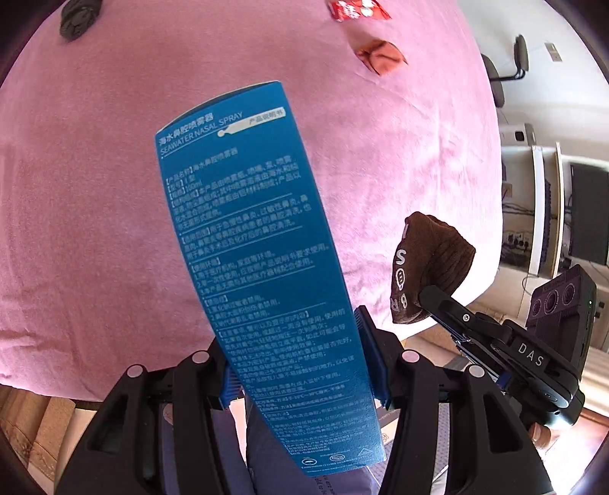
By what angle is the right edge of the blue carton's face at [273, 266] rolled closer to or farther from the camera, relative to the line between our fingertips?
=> 2° farther
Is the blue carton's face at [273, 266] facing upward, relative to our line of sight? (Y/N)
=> N
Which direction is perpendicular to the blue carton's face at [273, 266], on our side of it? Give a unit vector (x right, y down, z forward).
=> [0.04, 0.14, -0.99]
